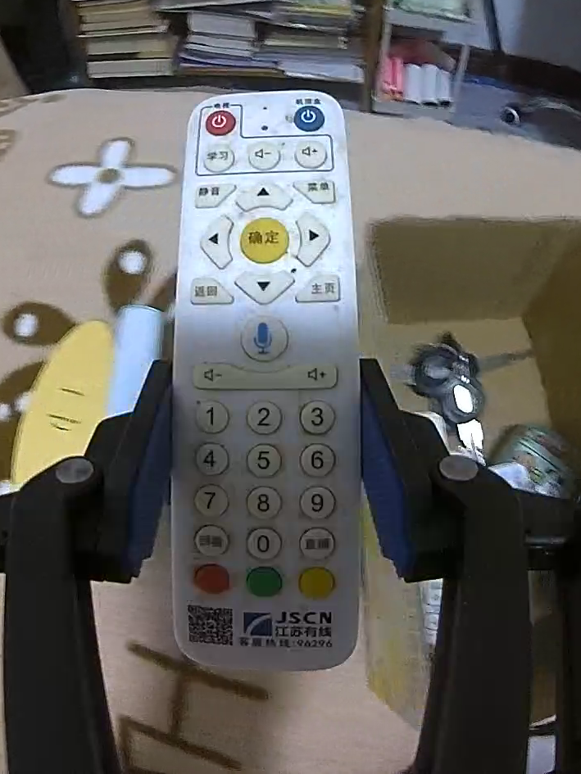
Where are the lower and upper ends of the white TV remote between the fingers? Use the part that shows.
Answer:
(266, 670) and (266, 91)
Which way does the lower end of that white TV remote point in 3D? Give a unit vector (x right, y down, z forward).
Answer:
[0.01, 1.00, -0.01]
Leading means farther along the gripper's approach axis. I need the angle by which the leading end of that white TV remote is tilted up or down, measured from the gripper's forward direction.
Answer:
58 deg up.
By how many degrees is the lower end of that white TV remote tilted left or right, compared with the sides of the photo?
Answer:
0 deg.
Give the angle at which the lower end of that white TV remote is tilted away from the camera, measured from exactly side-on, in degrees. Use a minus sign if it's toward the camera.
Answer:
-1
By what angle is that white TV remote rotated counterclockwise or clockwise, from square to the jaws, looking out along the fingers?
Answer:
0 deg.
